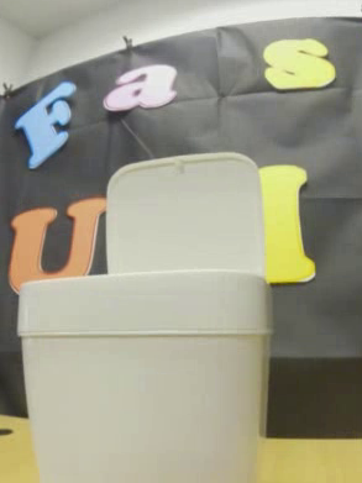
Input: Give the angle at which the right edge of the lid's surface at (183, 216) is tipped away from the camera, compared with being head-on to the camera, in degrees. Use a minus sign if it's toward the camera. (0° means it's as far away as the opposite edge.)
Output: -16
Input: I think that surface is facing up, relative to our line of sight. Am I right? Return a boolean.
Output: True
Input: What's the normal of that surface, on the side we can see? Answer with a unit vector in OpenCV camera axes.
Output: [-0.28, -0.20, -0.94]
